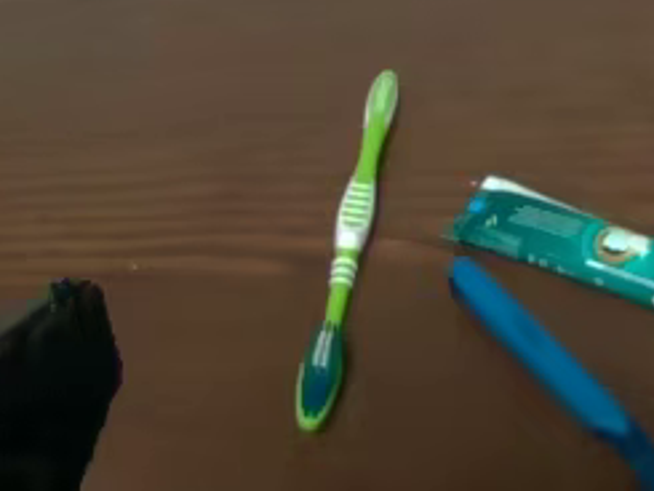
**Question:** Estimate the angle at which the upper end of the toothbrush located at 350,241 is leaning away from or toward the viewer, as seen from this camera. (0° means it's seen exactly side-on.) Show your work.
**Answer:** Ends: upper 388,70; lower 307,431
Axis, lower to upper (right, down, forward): (0.17, -0.74, 0.65)
Result: 43 deg away

